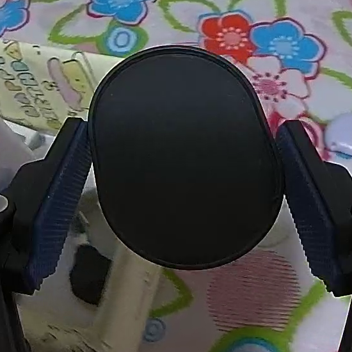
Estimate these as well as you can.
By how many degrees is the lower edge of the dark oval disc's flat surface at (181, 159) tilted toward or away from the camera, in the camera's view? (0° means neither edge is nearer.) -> 19 deg toward the camera
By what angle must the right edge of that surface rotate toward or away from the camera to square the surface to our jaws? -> turn it 3 deg away from the camera
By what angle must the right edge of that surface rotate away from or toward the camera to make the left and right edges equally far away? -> turn it 3 deg away from the camera
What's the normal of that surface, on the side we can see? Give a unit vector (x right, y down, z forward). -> x=-0.06, y=-0.29, z=-0.96
